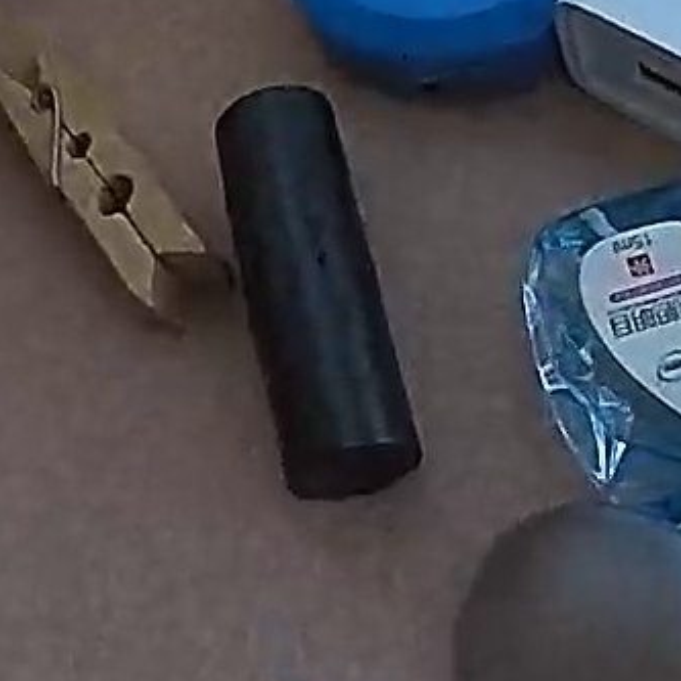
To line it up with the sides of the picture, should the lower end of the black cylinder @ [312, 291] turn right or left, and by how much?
Turn it left by 11°.
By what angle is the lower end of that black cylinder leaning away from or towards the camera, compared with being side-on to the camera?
Towards by 27°.
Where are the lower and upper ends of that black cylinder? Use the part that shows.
[357, 495] and [273, 86]
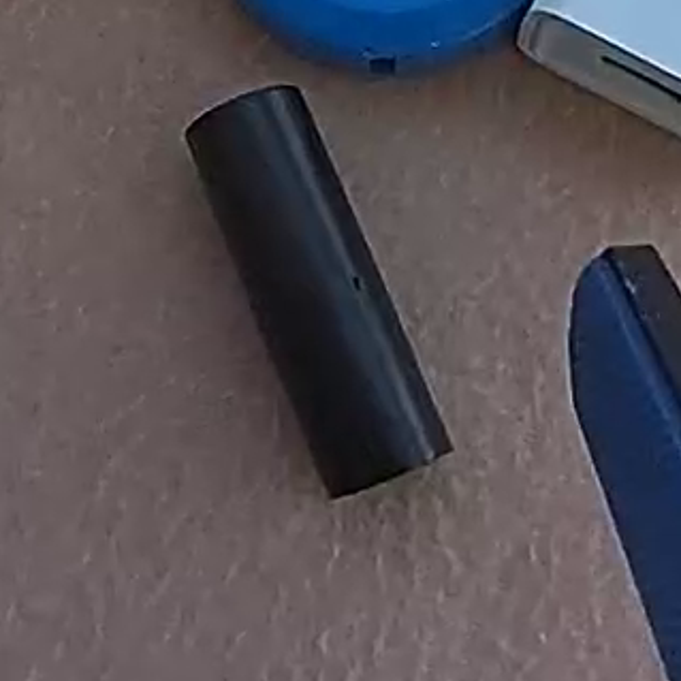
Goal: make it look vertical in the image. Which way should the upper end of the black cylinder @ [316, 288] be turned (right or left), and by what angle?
Turn it right by 23°.
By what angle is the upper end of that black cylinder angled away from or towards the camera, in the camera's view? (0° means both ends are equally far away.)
Away by 5°.
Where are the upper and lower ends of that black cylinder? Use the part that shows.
[236, 97] and [396, 477]
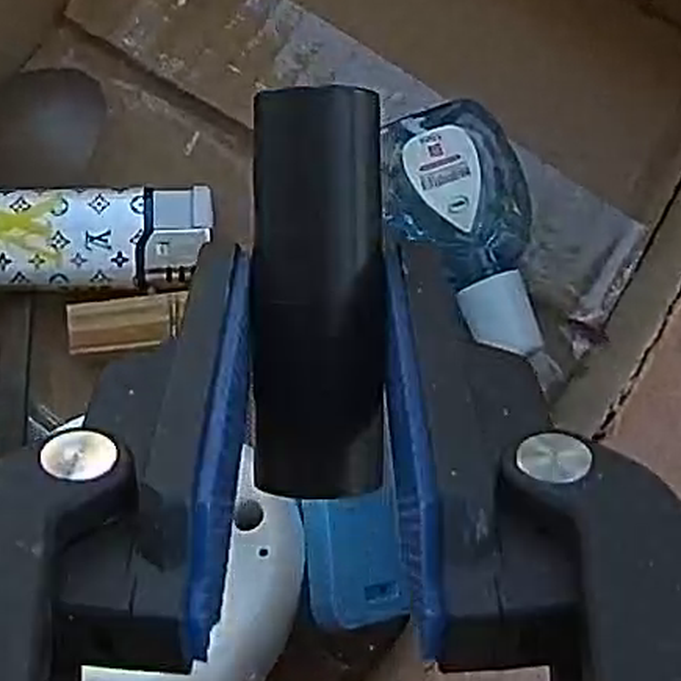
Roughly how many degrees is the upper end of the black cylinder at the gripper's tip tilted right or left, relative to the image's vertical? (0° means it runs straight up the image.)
Right by 1°.
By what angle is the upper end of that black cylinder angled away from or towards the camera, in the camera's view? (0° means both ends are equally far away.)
Towards by 4°.
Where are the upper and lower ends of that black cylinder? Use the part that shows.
[319, 86] and [315, 498]
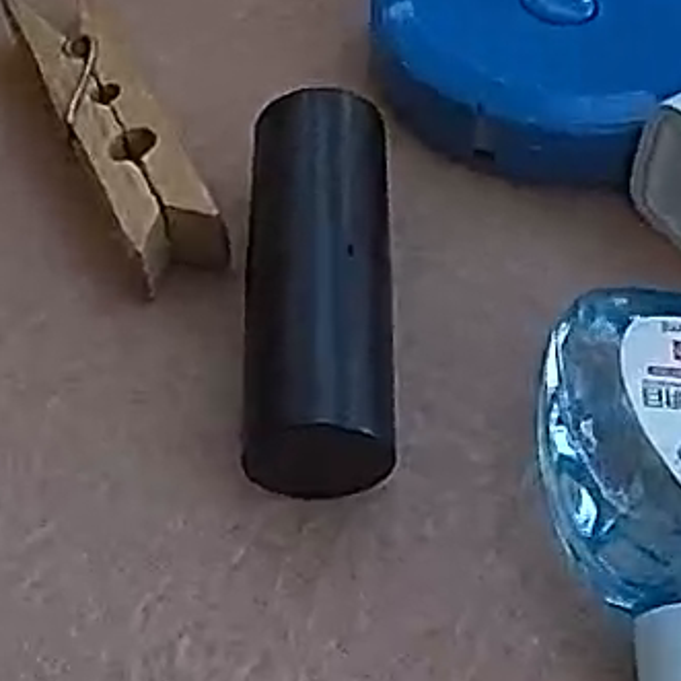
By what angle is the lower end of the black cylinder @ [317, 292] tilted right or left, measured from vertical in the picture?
Left by 1°.
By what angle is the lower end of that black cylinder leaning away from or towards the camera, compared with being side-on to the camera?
Towards by 36°.
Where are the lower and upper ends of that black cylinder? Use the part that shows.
[313, 498] and [323, 87]
